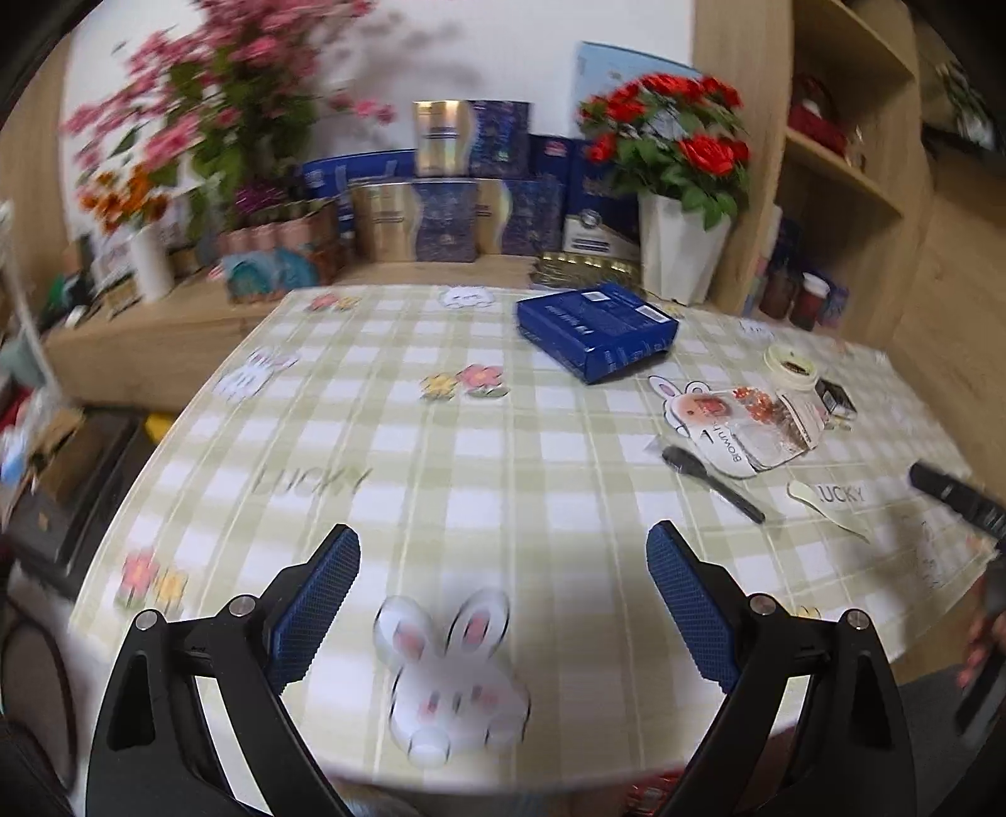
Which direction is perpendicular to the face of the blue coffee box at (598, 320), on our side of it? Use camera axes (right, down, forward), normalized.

x=0.07, y=-0.77, z=-0.64

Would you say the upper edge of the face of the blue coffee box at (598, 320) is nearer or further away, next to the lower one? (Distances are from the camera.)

further away

